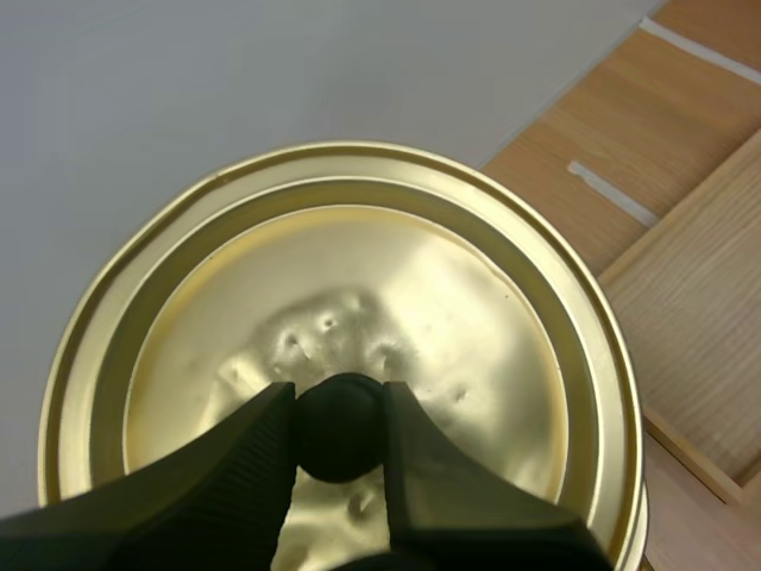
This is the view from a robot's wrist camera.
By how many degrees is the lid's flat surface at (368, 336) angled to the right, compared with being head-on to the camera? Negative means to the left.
-3

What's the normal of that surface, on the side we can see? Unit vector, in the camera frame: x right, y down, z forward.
x=-0.03, y=-0.17, z=-0.99

